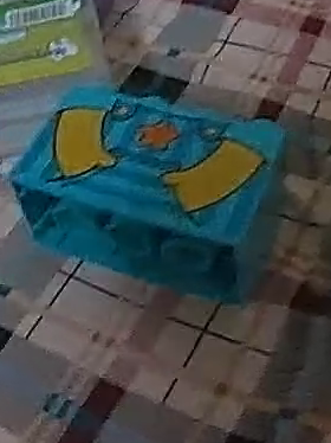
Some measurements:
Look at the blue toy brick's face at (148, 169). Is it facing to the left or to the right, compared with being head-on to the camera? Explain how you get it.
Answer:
Normal (right, down, forward): [-0.12, -0.55, -0.83]
Result: left
